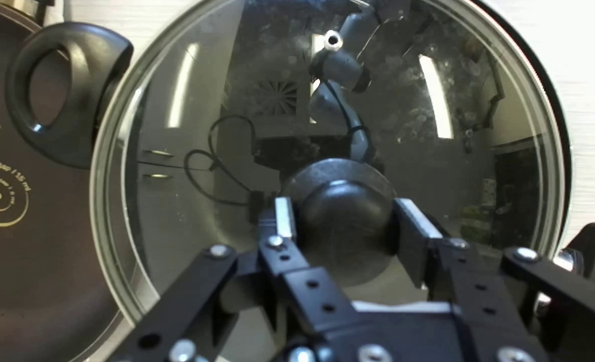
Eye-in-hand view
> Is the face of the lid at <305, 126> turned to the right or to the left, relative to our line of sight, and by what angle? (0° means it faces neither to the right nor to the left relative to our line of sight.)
right by 5°
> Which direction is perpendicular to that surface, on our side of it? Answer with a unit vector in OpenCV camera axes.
(0.07, 0.19, -0.98)
